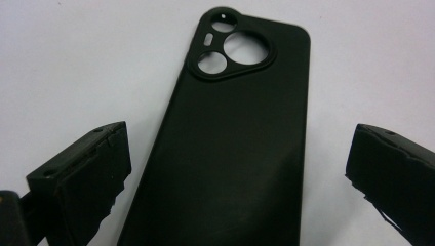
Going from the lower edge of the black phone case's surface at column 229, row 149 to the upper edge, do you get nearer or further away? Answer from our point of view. further away
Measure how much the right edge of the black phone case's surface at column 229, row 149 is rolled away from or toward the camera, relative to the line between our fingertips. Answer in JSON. {"direction": "away", "degrees": 3}
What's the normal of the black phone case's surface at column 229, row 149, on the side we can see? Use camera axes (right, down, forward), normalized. x=0.06, y=-0.41, z=-0.91
